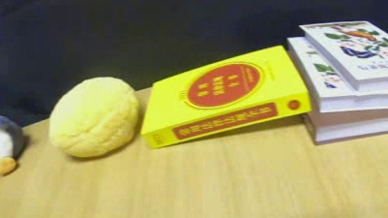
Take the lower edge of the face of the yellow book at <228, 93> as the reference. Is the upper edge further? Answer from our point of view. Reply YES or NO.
YES
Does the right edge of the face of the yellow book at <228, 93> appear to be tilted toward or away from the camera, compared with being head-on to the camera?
Toward
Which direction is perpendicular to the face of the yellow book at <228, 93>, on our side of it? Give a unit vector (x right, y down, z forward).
(-0.40, -0.74, -0.54)
